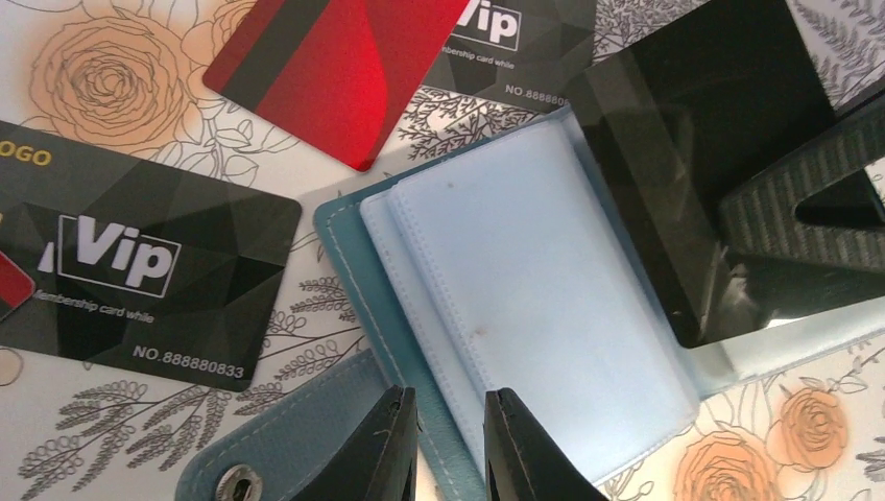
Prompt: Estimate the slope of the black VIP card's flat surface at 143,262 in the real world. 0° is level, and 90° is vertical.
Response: 0°.

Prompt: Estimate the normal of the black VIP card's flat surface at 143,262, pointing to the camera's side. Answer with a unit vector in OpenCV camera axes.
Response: x=0.20, y=-0.15, z=-0.97

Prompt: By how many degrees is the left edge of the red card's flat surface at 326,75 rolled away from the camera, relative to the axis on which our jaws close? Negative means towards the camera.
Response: -13

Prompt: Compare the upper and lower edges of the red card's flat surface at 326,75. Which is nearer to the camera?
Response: Lower.

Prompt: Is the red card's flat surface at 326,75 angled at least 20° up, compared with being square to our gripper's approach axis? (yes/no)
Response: Yes.

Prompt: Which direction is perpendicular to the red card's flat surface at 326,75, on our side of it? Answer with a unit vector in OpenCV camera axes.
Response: x=0.20, y=-0.16, z=-0.97

